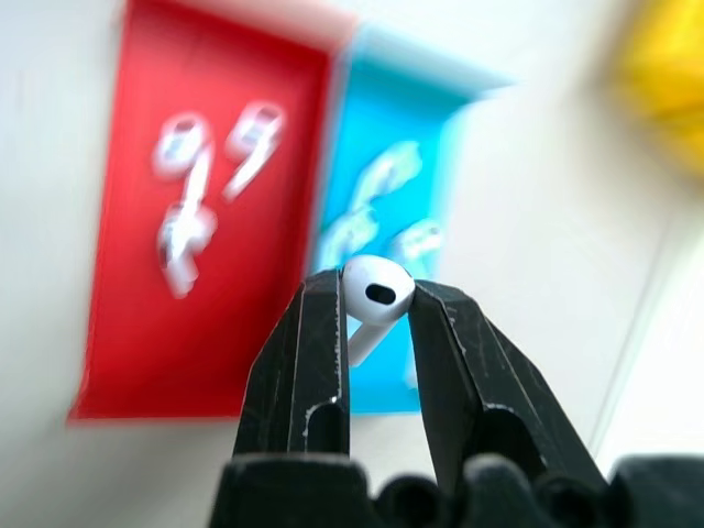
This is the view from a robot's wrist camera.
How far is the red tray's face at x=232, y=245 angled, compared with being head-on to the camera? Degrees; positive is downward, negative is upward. 4
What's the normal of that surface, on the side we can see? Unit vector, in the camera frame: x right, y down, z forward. (0.37, 0.11, -0.92)
